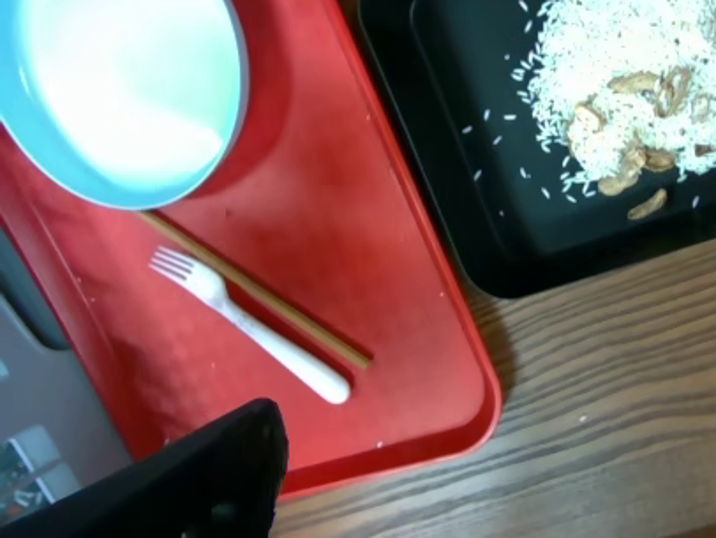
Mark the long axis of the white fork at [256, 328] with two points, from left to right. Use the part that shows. [157, 249] and [346, 400]
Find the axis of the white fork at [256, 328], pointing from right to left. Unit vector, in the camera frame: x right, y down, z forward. x=-0.75, y=-0.63, z=0.21
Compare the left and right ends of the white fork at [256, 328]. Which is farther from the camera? The left end.
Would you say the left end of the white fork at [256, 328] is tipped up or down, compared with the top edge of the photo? Up.
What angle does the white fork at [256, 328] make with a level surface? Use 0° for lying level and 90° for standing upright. 1 degree.
